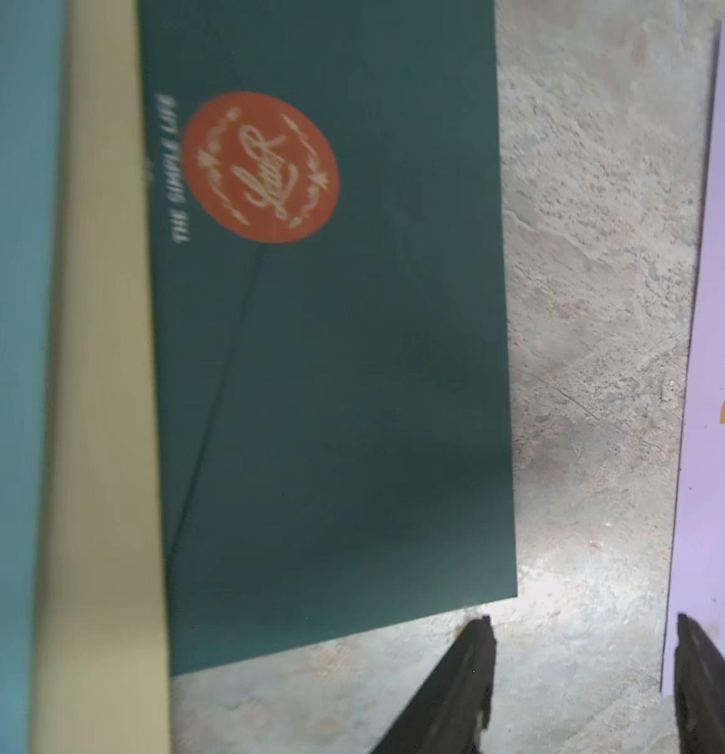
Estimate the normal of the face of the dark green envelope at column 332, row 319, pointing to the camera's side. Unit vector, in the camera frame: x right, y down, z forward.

x=-0.10, y=0.10, z=-0.99

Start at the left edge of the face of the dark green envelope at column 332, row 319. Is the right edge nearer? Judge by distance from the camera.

Yes

